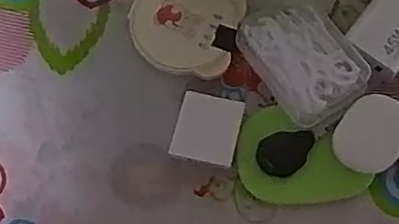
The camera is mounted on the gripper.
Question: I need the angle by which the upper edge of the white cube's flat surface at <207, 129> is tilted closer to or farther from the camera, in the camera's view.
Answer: Farther from the camera by 6 degrees.

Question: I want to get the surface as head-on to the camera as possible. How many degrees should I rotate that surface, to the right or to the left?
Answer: Turn it to the right by 1 degree.

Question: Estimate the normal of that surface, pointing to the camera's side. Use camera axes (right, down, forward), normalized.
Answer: [-0.02, -0.14, -0.99]

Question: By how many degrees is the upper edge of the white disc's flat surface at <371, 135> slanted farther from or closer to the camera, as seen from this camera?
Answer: Farther from the camera by 7 degrees.

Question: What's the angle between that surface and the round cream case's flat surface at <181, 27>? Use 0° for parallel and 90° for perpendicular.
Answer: 2 degrees.

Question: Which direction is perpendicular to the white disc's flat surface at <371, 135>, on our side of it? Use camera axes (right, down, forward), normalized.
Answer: [0.01, -0.15, -0.99]

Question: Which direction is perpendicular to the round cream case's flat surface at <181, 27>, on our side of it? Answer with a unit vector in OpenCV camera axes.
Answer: [0.01, -0.18, -0.98]

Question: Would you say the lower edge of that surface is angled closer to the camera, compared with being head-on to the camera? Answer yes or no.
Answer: Yes.

